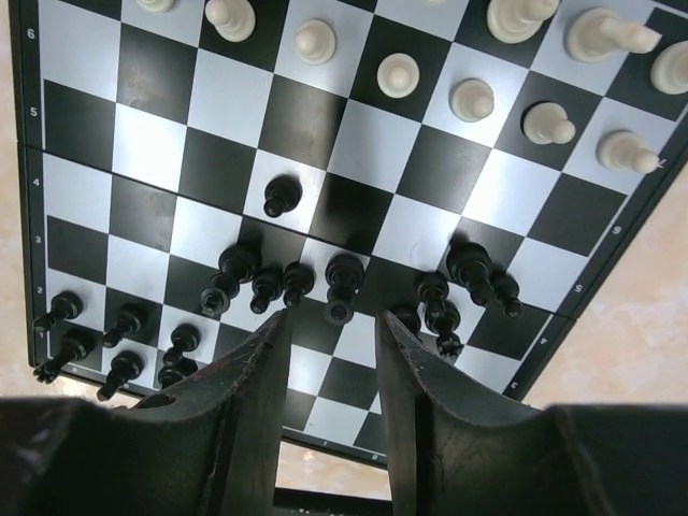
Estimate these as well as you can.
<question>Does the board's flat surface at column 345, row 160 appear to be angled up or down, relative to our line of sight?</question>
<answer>Down</answer>
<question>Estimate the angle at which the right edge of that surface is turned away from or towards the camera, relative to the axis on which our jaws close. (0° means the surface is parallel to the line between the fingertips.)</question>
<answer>Towards by 5°</answer>
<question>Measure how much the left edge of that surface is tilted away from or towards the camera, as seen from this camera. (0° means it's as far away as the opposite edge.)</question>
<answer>Away by 5°</answer>
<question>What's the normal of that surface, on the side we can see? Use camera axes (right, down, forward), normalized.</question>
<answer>(-0.08, 0.44, -0.89)</answer>
